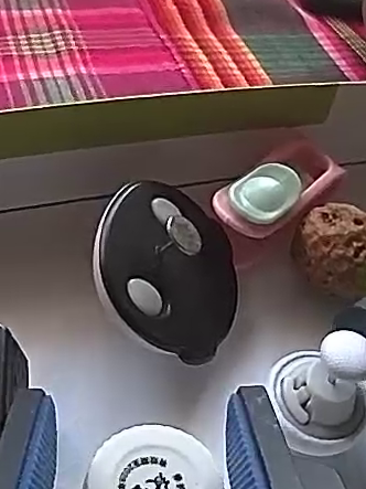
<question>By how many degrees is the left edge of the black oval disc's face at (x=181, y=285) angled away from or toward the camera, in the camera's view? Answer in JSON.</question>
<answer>{"direction": "toward", "degrees": 40}</answer>
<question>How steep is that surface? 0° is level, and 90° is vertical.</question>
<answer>27 degrees</answer>
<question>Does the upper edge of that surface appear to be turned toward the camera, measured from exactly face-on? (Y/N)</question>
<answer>N</answer>
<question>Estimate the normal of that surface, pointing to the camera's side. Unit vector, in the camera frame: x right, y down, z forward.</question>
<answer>(0.59, -0.43, -0.68)</answer>
